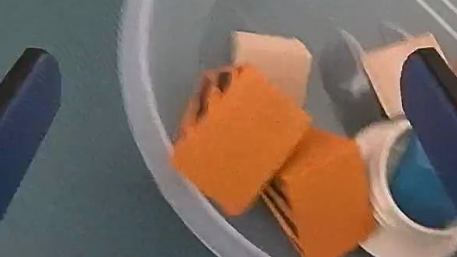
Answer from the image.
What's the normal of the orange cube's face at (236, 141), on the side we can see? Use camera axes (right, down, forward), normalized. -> x=0.27, y=0.14, z=-0.95
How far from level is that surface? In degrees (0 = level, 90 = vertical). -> 30°
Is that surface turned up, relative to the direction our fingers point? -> Yes
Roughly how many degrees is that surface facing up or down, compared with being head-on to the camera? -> 10° down
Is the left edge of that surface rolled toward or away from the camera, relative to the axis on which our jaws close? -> Toward the camera
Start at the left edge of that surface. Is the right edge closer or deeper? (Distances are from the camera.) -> Deeper
